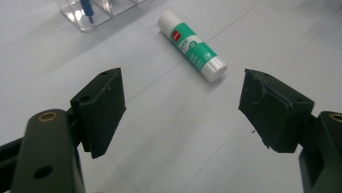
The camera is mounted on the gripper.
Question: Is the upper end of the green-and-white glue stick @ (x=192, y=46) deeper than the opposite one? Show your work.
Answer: Ends: upper (x=162, y=15); lower (x=221, y=75)
Axis, lower to upper (right, down, forward): (-0.60, -0.74, 0.32)
Result: Yes.

